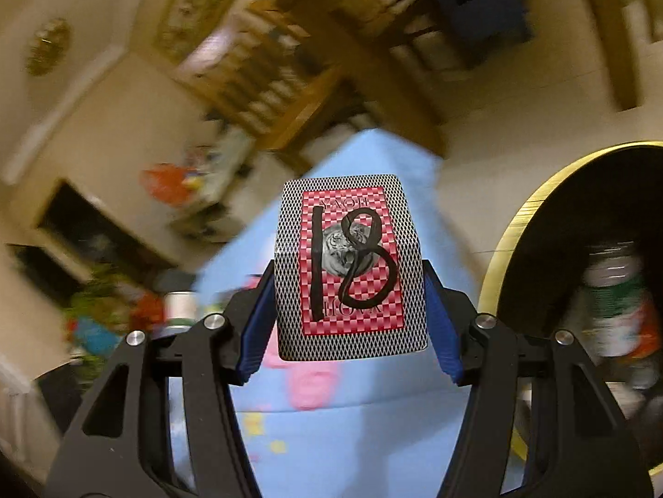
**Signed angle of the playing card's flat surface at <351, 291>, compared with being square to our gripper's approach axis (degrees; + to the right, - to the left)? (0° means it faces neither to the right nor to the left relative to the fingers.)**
-3

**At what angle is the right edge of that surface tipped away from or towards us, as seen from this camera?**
1° towards us.

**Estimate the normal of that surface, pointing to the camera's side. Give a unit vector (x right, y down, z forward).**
x=-0.09, y=-0.28, z=-0.96

